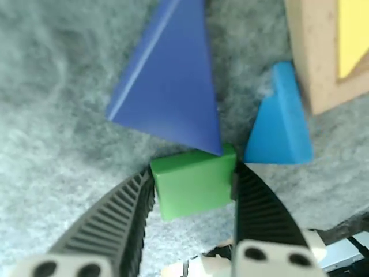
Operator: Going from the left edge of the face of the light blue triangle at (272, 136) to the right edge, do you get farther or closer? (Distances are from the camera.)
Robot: closer
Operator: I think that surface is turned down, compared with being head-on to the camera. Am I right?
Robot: yes
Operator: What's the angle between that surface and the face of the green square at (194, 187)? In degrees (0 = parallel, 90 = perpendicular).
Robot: 77 degrees
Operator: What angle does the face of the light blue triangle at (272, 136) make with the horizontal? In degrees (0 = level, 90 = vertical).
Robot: 75 degrees
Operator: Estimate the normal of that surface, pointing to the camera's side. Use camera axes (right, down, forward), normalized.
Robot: (-0.89, 0.27, -0.35)
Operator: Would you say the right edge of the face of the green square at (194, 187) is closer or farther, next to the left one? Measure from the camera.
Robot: farther
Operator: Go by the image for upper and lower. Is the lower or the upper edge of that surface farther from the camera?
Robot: the lower edge
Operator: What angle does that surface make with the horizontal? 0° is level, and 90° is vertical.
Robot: 5 degrees
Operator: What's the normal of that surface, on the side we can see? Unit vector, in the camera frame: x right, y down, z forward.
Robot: (0.24, 0.59, -0.77)
